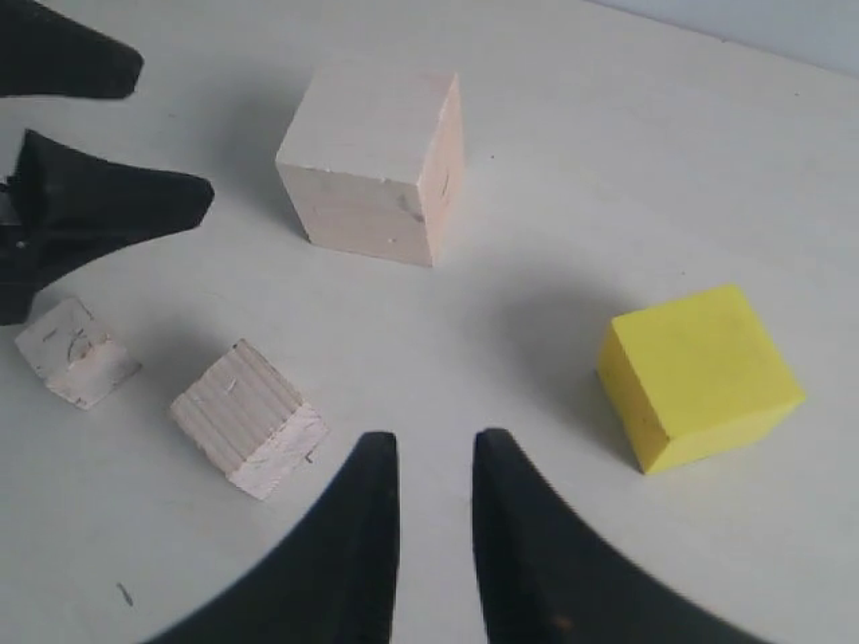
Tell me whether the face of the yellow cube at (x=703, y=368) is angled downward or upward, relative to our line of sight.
upward
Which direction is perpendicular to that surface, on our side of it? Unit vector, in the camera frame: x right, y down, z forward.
x=-0.13, y=-0.44, z=-0.89
